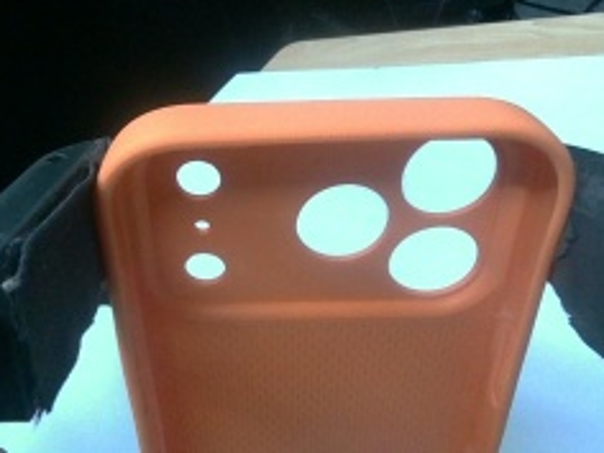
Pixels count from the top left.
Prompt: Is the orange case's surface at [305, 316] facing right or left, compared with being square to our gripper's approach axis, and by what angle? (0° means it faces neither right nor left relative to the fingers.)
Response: left by 1°

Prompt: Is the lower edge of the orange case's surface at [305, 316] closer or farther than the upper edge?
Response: farther

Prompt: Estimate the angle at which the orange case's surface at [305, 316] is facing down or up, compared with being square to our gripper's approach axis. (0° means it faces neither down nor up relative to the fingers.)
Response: 0°

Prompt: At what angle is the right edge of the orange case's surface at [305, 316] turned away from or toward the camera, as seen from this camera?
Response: away from the camera by 3°

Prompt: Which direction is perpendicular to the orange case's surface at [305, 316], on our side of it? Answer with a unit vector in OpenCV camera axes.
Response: [0.04, 0.44, -0.90]

